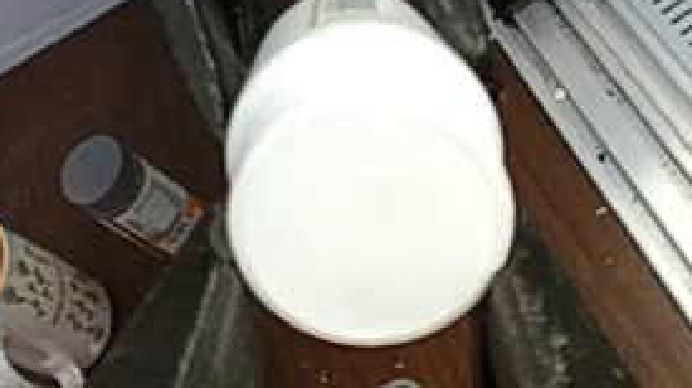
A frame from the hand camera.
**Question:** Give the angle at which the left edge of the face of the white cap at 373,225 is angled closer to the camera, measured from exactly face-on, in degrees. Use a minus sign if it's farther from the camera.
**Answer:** 3

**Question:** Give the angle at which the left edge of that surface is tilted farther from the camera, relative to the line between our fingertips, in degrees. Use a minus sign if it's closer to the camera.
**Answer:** -2

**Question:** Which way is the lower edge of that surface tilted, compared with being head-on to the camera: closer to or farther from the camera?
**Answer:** farther from the camera

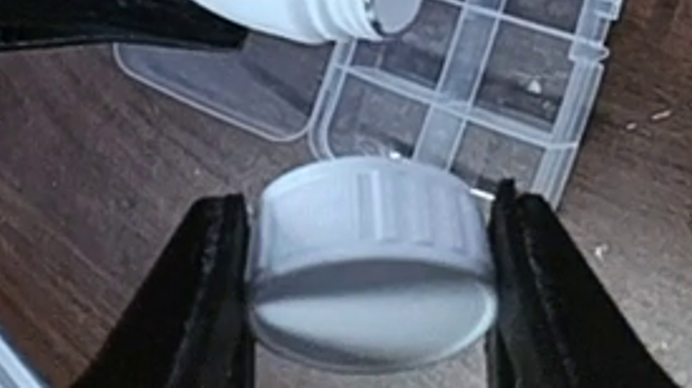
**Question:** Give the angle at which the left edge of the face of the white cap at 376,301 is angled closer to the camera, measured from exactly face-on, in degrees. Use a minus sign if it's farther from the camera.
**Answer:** 3

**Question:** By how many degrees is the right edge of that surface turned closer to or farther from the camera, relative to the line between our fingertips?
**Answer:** farther from the camera by 1 degree

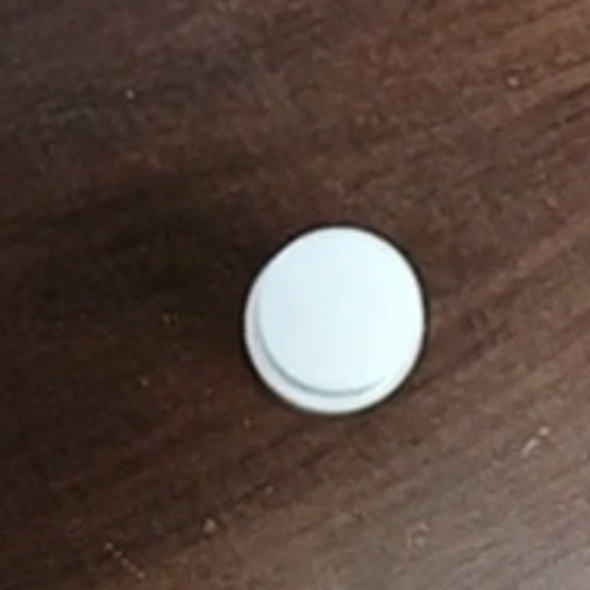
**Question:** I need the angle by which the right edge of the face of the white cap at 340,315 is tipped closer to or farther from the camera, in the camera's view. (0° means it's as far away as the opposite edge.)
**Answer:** farther from the camera by 3 degrees

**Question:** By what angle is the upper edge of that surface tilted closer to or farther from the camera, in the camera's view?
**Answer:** farther from the camera by 6 degrees

